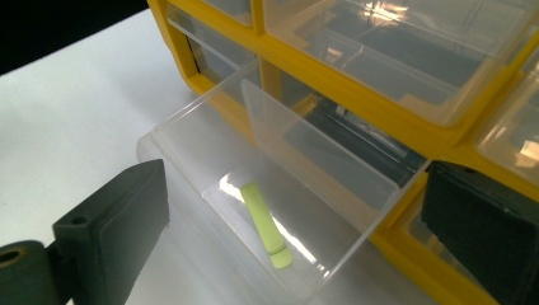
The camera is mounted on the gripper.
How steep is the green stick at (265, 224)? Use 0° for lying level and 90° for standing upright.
1°
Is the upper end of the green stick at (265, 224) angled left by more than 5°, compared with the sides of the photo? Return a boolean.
true
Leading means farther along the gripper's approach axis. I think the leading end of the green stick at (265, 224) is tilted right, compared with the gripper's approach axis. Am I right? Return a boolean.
false
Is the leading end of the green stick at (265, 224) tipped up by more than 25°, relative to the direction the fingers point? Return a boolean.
true
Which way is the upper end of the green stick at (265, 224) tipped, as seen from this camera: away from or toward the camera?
away
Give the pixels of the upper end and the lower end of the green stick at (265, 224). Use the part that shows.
(245, 183) and (286, 267)
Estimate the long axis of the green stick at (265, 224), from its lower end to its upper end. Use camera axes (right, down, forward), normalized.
[-0.43, -0.73, 0.54]
